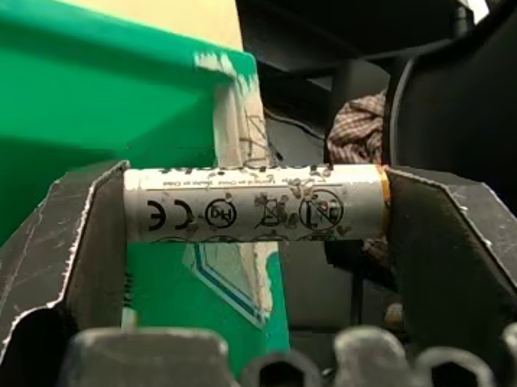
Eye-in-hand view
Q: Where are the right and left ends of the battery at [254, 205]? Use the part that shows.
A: [390, 201] and [123, 208]
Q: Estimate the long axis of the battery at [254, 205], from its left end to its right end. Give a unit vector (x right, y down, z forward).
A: [0.99, -0.02, 0.17]
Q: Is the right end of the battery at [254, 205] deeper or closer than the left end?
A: deeper
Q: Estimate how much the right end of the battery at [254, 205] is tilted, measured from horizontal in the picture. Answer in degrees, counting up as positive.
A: 1
